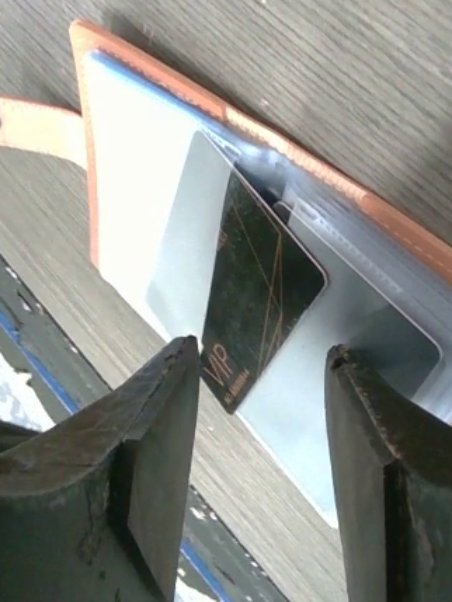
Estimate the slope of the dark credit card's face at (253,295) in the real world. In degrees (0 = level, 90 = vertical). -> 4 deg
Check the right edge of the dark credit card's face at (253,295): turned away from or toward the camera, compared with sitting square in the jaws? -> Toward
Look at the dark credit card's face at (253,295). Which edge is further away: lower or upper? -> Lower
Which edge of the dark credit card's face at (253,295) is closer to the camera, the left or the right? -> Right
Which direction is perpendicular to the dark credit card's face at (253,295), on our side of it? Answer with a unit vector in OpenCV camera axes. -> (-0.75, 0.40, -0.53)
